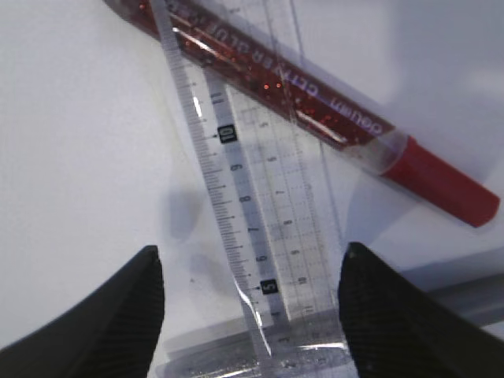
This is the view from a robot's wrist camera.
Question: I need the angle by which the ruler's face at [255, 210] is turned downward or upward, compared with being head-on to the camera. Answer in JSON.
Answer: {"direction": "down", "degrees": 22}

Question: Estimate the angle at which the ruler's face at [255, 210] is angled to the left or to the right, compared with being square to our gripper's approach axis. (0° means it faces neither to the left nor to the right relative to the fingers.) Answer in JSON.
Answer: {"direction": "none", "degrees": 0}

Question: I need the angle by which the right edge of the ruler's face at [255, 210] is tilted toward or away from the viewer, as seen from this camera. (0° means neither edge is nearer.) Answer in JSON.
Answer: {"direction": "away", "degrees": 2}

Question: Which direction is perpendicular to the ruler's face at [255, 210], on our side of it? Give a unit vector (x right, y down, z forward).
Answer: (0.02, 0.32, -0.95)

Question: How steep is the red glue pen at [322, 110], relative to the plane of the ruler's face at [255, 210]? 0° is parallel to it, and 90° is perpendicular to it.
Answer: 3 degrees

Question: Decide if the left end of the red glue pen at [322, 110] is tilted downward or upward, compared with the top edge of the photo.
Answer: up

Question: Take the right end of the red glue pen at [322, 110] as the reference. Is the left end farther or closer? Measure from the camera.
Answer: closer

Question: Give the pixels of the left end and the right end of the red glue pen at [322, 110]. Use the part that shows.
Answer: [162, 9] and [493, 217]

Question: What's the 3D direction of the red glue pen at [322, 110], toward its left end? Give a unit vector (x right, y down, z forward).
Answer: (-0.86, -0.50, -0.12)

